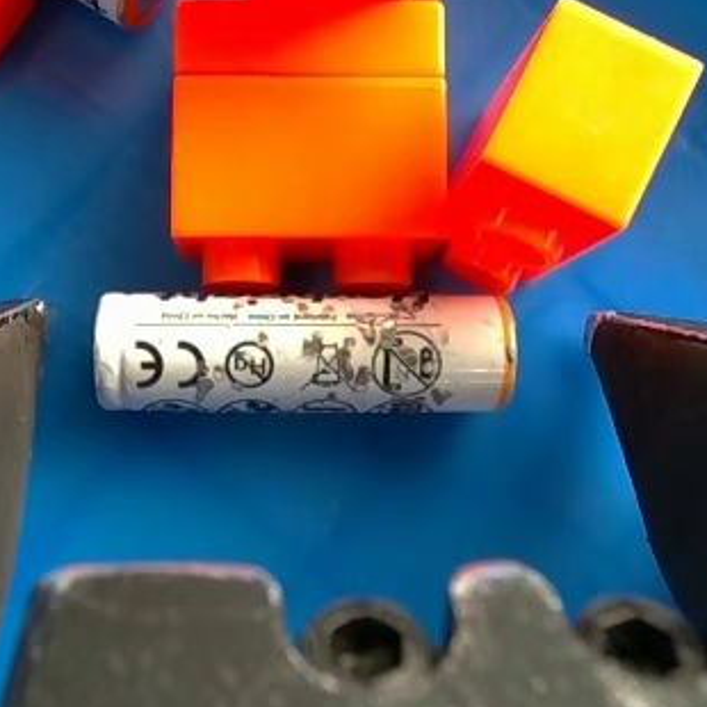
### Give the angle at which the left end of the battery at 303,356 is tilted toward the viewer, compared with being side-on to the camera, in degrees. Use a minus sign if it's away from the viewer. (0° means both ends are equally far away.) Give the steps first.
Ends: left 94,357; right 516,353
Axis, right to left (right, down, forward): x=-0.99, y=0.01, z=-0.11
Result: 3

